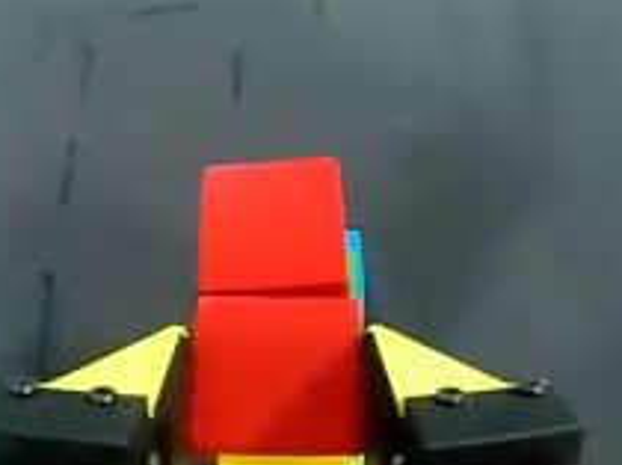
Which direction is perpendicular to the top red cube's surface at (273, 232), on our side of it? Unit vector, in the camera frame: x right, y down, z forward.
[-0.06, -0.46, -0.88]
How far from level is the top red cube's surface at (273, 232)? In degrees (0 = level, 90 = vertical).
0 degrees
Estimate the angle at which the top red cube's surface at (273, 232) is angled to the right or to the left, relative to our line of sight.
7 degrees to the left
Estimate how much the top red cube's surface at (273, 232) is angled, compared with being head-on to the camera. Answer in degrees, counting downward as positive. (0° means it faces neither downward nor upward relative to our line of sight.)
-28
